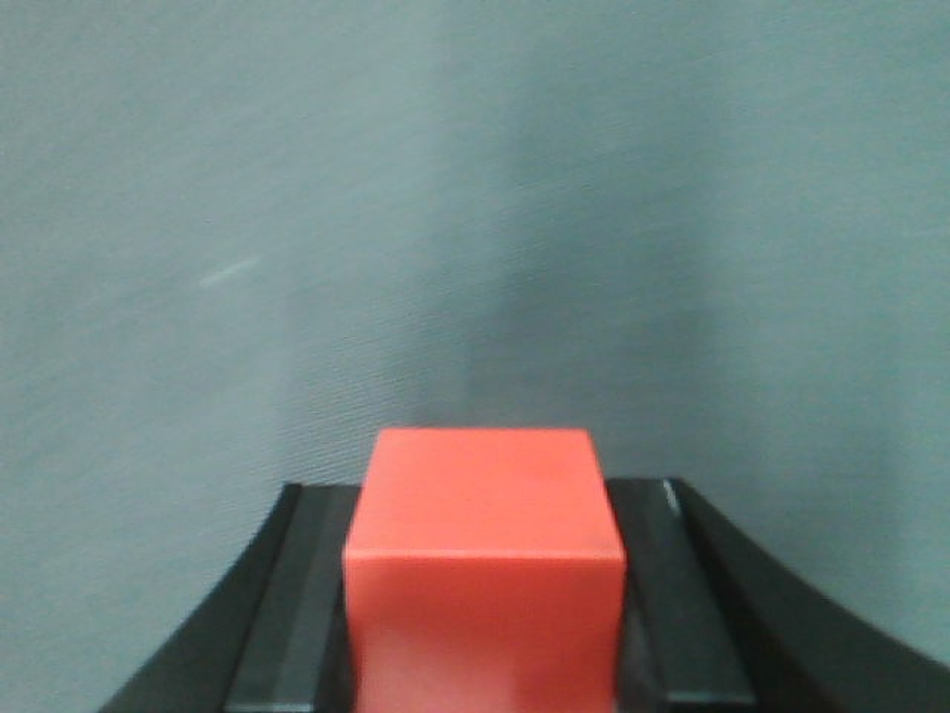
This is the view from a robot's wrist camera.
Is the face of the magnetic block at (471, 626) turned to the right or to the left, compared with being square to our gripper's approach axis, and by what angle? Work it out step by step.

Normal (right, down, forward): (0.06, 0.33, -0.94)
Fingers: (-0.01, -0.39, 0.92)
Result: 3° right

